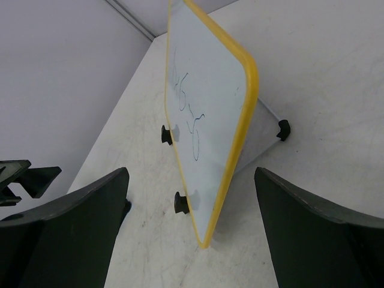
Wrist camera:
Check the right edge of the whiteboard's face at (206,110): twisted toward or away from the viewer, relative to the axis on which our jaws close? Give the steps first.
Normal (right, down, forward): [-0.97, 0.06, -0.23]
Line between the fingertips: [1.00, 0.00, -0.01]
Result: toward the viewer
